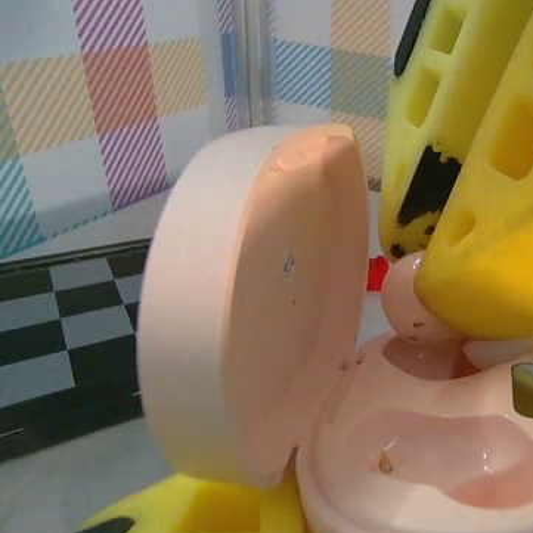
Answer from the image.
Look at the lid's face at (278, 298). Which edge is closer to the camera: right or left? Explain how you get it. Normal (right, down, forward): x=0.93, y=0.03, z=-0.37
Result: The left edge
